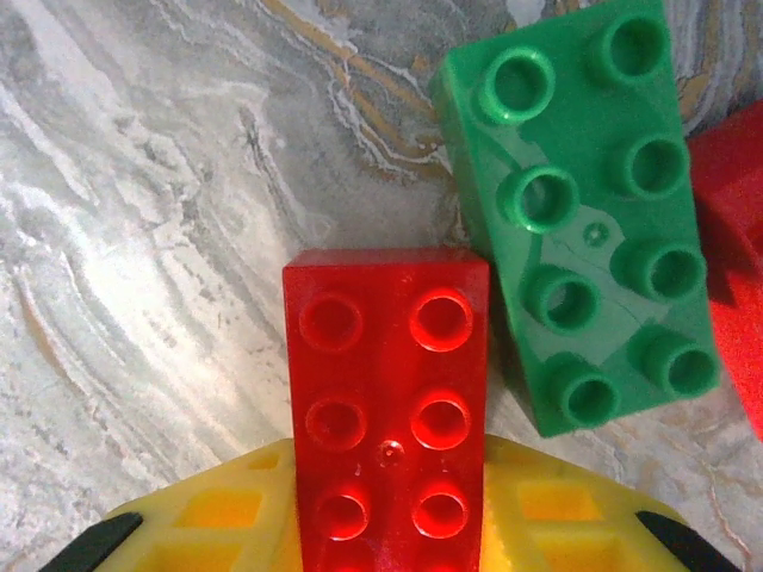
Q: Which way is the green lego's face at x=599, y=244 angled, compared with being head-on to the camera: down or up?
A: Down.
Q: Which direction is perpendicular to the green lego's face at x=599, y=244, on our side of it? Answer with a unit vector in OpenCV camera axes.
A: [-0.03, 0.21, -0.98]
